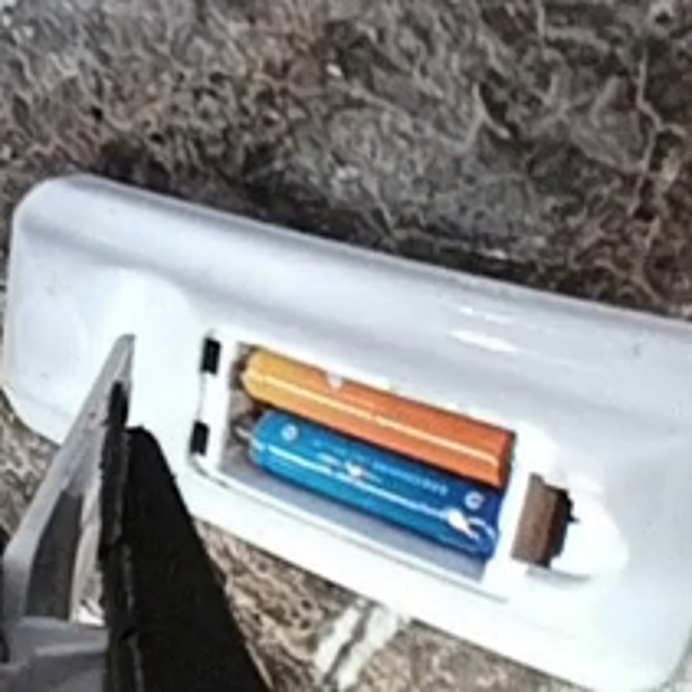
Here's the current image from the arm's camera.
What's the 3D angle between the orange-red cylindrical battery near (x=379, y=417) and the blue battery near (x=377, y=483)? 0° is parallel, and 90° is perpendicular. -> 2 deg
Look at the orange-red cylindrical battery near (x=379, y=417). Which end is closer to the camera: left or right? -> The right end
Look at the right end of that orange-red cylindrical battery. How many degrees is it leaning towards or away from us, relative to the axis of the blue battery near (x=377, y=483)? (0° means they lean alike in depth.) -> Away from us by 2 deg
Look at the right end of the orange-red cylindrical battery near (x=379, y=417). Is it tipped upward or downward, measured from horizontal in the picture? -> Downward
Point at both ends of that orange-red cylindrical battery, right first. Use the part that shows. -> (x=514, y=463) and (x=244, y=367)
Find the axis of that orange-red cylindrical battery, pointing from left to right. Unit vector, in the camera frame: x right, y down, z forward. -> [0.82, 0.29, -0.50]
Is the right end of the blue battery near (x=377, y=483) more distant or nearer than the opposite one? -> Nearer
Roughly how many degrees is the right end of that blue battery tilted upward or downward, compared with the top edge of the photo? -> Downward by 21 deg
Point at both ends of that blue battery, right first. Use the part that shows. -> (x=503, y=530) and (x=253, y=433)
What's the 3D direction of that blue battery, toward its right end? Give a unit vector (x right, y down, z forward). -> [0.81, 0.28, -0.52]
